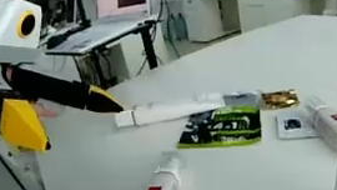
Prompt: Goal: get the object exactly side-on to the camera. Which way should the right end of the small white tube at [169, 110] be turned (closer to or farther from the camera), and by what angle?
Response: Turn it farther from the camera by 3 degrees

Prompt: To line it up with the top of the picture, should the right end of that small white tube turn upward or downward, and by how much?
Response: Turn it down by 11 degrees

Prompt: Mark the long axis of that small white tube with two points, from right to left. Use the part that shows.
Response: [224, 99] and [115, 121]

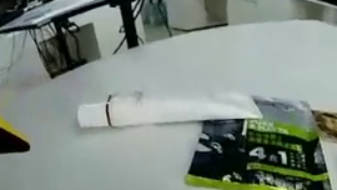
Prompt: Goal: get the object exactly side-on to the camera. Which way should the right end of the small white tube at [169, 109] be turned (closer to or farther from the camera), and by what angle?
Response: Turn it closer to the camera by 3 degrees

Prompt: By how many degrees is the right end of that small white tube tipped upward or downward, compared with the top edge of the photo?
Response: Up by 3 degrees

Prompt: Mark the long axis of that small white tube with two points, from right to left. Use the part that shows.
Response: [261, 108] and [77, 118]

